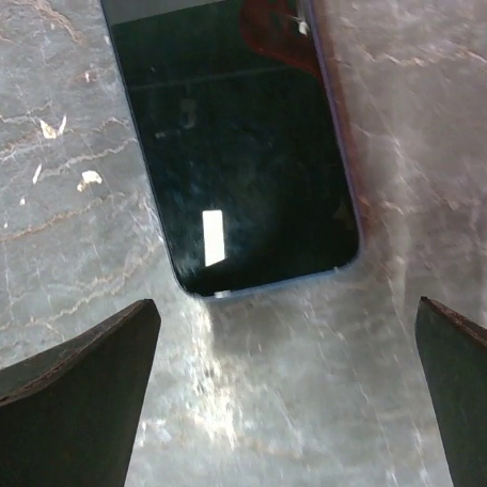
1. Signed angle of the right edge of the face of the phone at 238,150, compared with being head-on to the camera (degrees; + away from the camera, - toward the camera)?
-14
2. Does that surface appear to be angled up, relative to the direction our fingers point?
yes
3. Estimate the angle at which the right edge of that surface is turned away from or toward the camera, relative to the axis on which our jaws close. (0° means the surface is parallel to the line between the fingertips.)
toward the camera by 8 degrees
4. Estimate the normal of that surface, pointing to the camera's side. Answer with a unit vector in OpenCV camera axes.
x=-0.24, y=0.09, z=-0.97
